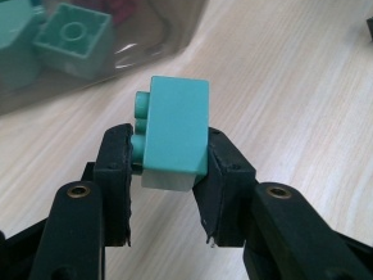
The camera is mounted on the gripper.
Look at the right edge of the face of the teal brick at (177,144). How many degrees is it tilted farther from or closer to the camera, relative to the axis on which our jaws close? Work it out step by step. Normal (right, down, forward): x=0.19, y=-0.20, z=-0.96
Line between the fingertips: x=0.99, y=0.00, z=0.17
Result: Farther from the camera by 1°
